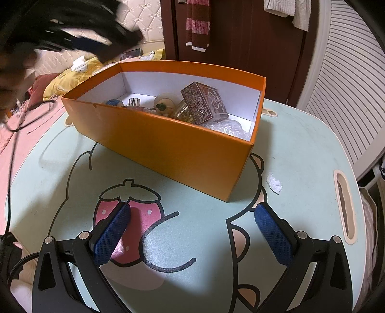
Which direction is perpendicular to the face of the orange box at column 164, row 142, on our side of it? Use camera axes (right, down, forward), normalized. x=-0.43, y=0.69, z=-0.58
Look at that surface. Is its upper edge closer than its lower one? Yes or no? yes
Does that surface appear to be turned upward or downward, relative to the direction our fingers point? downward
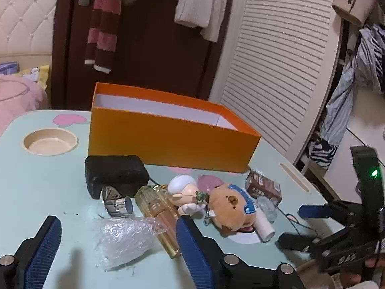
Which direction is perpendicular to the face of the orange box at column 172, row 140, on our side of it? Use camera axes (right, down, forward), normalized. x=0.34, y=0.53, z=-0.78
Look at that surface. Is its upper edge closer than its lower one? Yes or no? yes
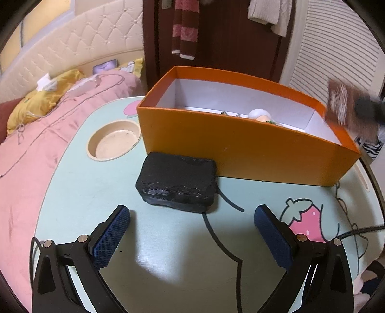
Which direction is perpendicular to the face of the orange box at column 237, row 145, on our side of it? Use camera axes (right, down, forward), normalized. x=-0.12, y=0.74, z=-0.66
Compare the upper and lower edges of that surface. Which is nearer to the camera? the upper edge
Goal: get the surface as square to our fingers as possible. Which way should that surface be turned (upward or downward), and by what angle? turn it upward by 36°
